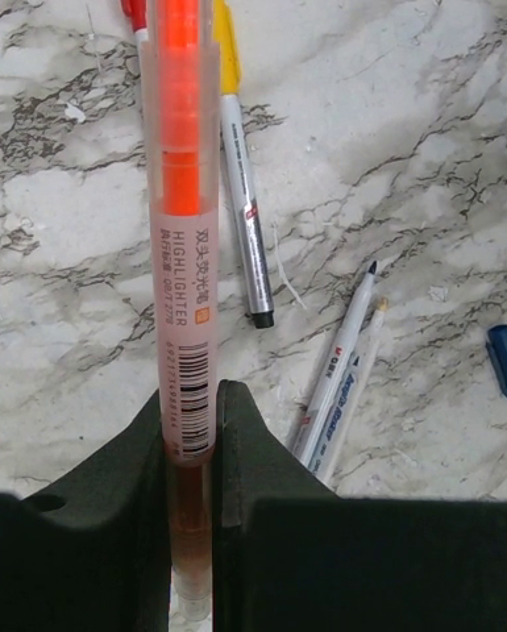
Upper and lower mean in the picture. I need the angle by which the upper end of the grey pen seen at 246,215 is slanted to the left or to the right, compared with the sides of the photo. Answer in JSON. {"direction": "left", "degrees": 9}
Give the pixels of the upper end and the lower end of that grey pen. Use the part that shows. 226,94 and 264,328
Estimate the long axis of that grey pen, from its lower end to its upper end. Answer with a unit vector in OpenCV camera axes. x=-0.16, y=-0.98, z=-0.11
